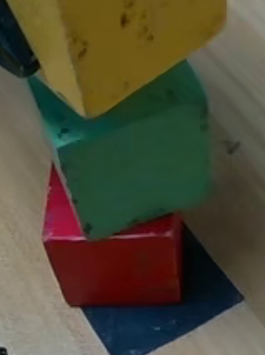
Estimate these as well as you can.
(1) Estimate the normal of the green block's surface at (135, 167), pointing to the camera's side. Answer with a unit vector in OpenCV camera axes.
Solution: x=0.33, y=0.60, z=-0.73
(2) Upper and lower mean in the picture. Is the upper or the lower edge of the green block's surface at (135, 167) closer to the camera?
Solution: Upper.
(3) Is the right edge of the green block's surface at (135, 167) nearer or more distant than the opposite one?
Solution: More distant.
